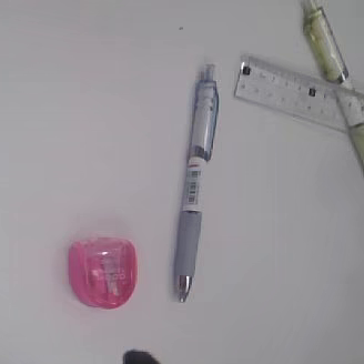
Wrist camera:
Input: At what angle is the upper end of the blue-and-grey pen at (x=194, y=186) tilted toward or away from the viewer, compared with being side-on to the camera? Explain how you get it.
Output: Ends: upper (x=210, y=64); lower (x=180, y=301)
Axis, lower to upper (right, down, forward): [0.10, -0.96, 0.25]
Result: 15° away from the viewer
